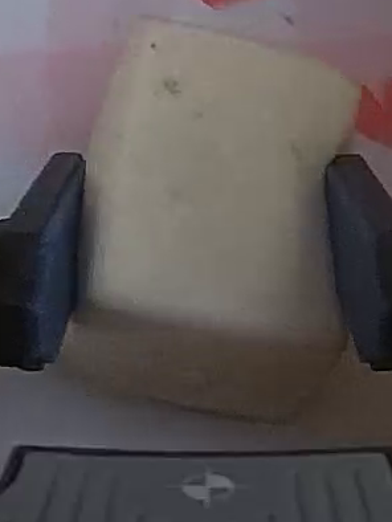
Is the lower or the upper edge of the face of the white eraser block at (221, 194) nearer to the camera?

lower

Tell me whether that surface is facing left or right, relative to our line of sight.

right

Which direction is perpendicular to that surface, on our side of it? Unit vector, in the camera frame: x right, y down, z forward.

(0.15, -0.40, -0.91)

